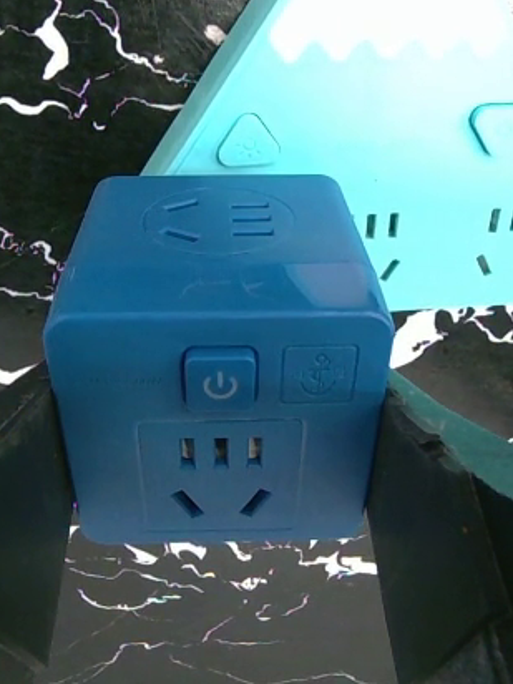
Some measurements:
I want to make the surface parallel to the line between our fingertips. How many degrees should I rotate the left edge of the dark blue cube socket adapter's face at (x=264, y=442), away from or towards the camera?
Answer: Turn it away from the camera by 1°
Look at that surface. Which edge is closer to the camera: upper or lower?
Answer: Upper
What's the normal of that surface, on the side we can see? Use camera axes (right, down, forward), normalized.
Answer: x=0.04, y=0.57, z=-0.82
